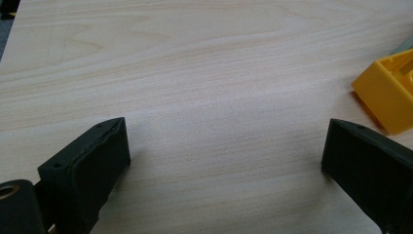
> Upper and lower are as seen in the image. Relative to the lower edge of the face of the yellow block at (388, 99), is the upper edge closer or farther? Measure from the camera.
Closer.
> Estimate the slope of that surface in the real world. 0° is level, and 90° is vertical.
85 deg.
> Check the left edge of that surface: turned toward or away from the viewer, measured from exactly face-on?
Away.
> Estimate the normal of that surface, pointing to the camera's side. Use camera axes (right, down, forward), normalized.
[-0.94, 0.27, -0.22]
